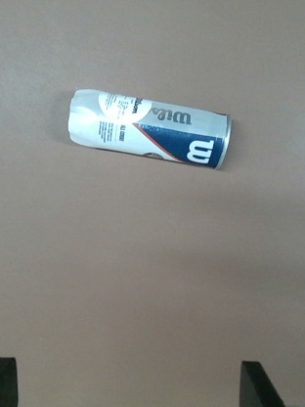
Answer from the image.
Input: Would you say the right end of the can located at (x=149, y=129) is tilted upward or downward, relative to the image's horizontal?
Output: Downward
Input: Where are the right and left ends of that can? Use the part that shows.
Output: (x=227, y=147) and (x=69, y=110)
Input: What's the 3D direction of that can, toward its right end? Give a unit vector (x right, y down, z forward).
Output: x=0.97, y=0.22, z=0.03
